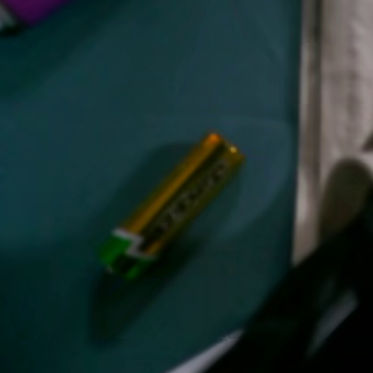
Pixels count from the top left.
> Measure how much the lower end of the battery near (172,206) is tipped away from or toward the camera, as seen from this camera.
toward by 2°
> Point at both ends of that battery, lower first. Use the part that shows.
(109,272) and (232,144)
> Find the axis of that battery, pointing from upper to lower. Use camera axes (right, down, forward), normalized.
(-0.66, 0.74, -0.08)
